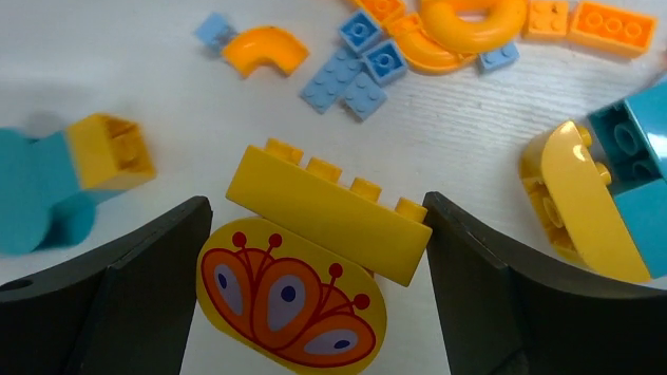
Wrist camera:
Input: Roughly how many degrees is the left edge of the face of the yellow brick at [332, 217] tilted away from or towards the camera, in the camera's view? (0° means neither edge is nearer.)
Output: 8° away from the camera
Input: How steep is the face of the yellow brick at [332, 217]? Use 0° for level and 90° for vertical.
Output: 3°
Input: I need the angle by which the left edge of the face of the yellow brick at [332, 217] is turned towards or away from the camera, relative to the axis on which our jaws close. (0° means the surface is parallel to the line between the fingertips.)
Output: 7° away from the camera
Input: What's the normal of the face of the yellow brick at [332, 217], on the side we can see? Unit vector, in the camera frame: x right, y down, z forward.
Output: x=-0.13, y=0.02, z=-0.99
